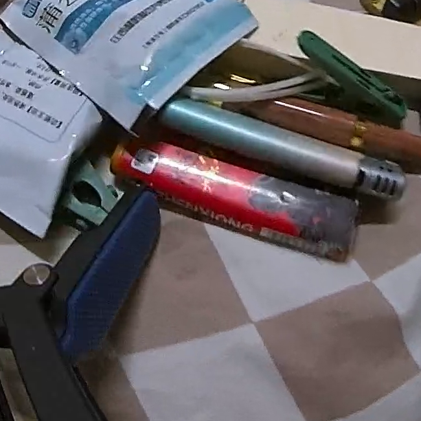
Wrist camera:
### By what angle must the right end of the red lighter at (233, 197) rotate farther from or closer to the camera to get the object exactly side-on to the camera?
turn it 2 degrees farther from the camera

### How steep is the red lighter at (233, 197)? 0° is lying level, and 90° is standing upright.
2 degrees

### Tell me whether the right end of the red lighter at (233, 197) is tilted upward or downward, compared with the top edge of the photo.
down

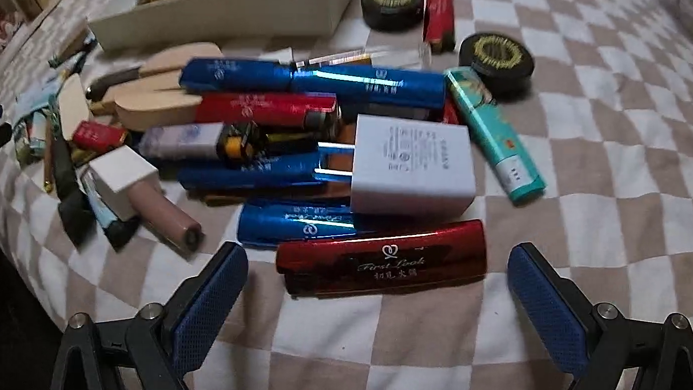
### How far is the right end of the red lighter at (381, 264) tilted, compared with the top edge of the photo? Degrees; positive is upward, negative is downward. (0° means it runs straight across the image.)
7

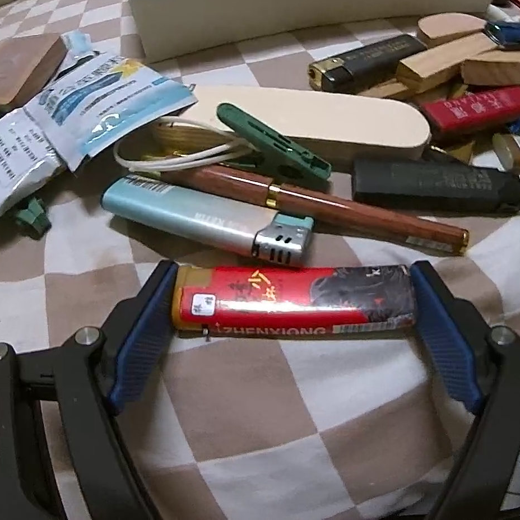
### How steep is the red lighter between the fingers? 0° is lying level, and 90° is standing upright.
2 degrees

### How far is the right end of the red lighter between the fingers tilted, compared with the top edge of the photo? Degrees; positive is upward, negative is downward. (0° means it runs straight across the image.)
0

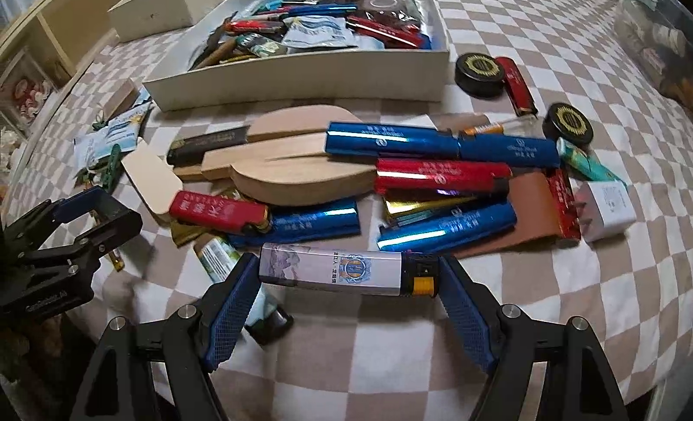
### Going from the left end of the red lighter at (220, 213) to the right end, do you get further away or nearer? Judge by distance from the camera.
nearer

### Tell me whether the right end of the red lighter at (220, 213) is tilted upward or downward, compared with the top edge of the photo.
down

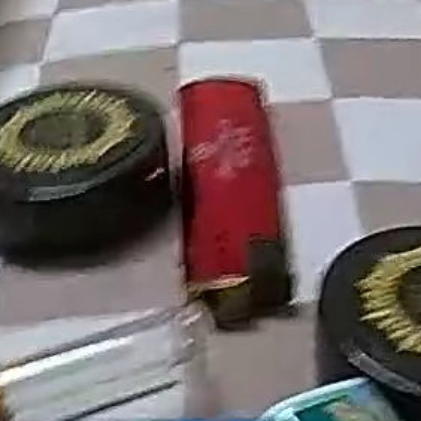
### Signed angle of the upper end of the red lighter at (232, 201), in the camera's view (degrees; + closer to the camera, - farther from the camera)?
-52

